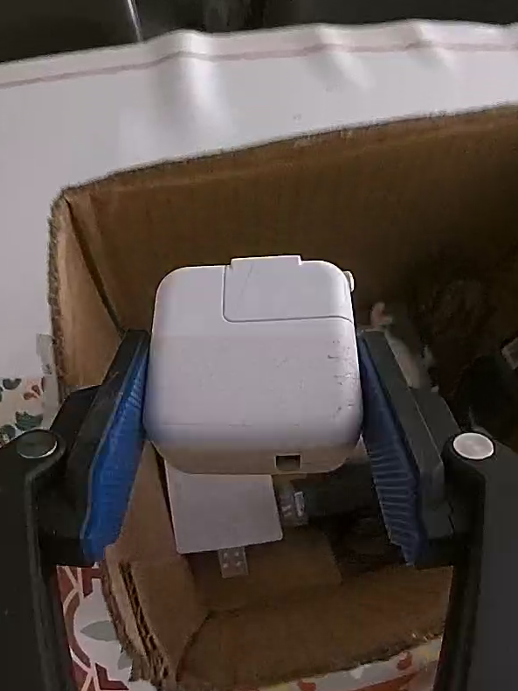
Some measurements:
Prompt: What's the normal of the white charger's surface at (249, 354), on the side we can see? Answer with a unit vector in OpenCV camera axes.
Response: x=-0.04, y=-0.46, z=-0.89

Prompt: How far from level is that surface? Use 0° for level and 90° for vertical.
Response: 5 deg

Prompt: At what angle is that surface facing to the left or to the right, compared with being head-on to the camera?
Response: 3 deg left

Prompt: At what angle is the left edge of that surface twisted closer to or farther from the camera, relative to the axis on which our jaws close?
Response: 3 deg farther

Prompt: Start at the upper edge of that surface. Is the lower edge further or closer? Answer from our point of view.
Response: Closer

